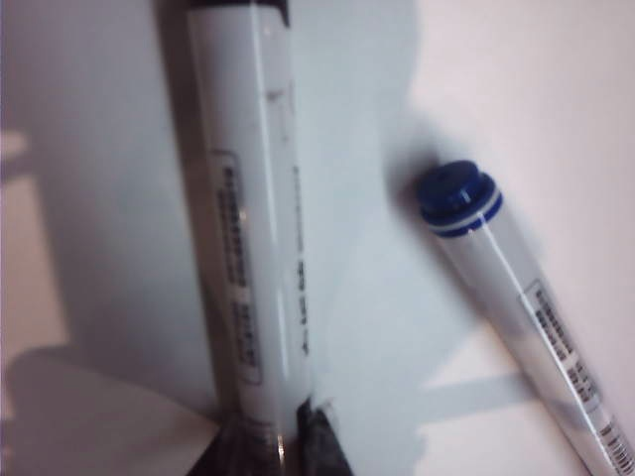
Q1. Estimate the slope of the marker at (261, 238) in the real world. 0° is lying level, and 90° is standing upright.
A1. 5°

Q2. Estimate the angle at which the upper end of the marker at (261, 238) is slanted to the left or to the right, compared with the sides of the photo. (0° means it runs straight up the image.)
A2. to the left by 5°

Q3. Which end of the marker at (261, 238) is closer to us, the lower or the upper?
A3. the upper end

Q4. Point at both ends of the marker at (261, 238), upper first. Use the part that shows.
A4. (238, 0) and (282, 475)

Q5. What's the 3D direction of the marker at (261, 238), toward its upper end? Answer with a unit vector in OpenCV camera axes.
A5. x=-0.05, y=-0.96, z=-0.28

